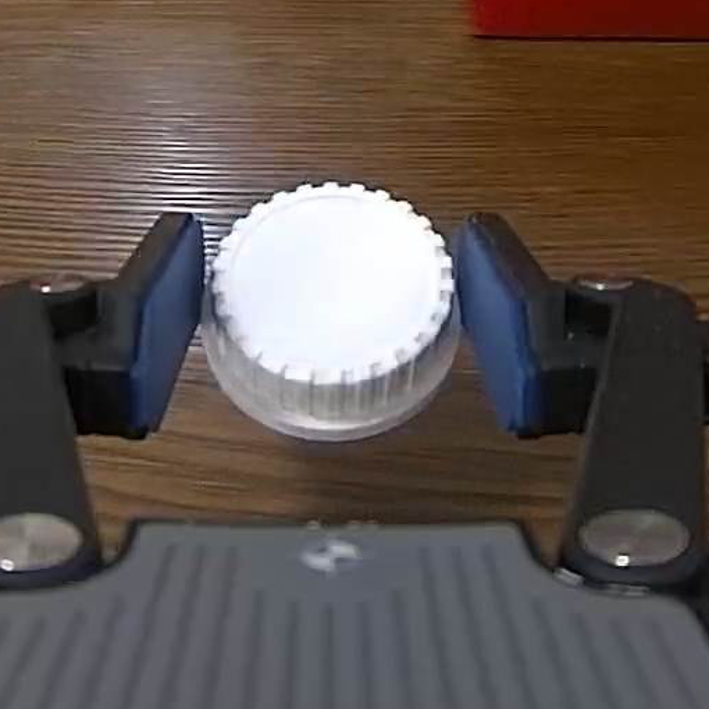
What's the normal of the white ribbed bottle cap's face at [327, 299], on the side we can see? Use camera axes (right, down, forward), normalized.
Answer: x=-0.05, y=-0.48, z=-0.88
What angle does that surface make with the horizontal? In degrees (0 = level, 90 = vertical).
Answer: 10 degrees
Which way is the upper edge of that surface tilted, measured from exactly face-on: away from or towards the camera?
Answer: away
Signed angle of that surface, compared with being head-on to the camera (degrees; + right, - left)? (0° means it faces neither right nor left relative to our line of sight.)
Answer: -5
